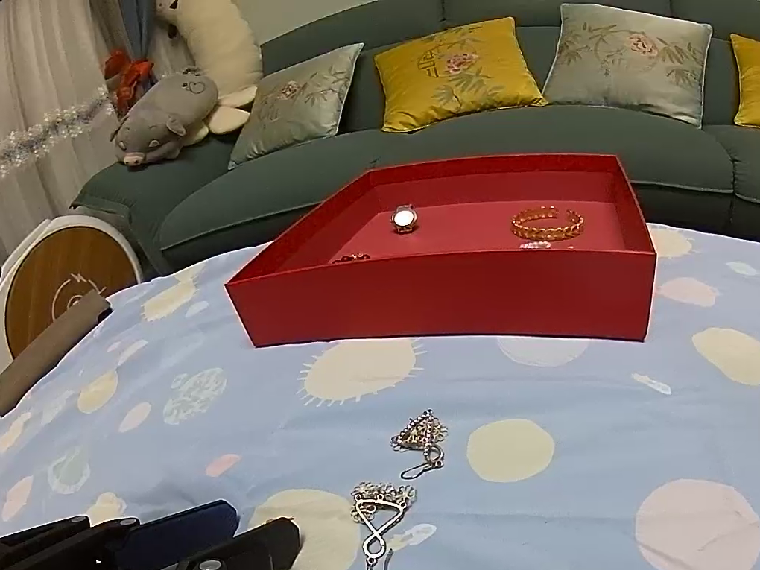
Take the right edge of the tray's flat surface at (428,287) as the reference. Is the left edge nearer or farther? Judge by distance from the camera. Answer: farther
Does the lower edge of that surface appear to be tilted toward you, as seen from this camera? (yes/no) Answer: no
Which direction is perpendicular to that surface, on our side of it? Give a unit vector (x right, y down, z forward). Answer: [-0.32, 0.51, -0.80]
